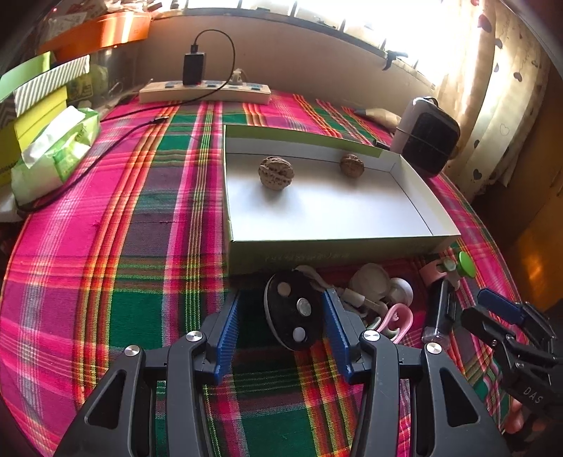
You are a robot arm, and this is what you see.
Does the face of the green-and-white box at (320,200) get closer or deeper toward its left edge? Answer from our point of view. closer
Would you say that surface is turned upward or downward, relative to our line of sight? upward
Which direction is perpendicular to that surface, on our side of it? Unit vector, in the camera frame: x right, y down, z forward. x=0.24, y=-0.62, z=-0.75
